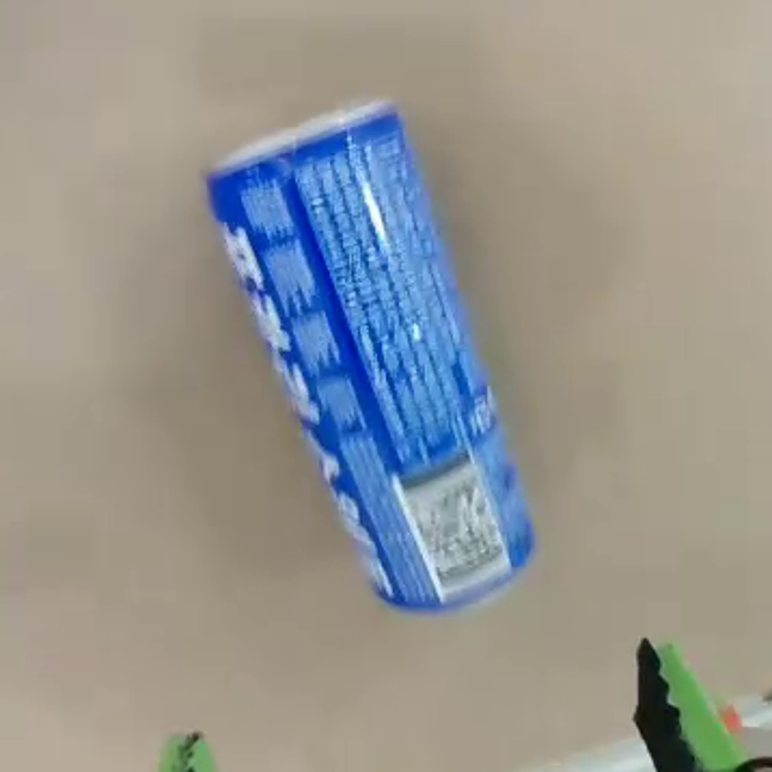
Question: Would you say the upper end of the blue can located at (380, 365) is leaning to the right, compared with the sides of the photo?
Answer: no

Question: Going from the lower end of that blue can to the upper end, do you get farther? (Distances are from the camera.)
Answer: no

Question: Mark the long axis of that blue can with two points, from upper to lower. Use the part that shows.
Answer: (299, 124) and (462, 604)

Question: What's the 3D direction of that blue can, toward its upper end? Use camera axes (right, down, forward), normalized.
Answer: [-0.30, -0.88, -0.36]

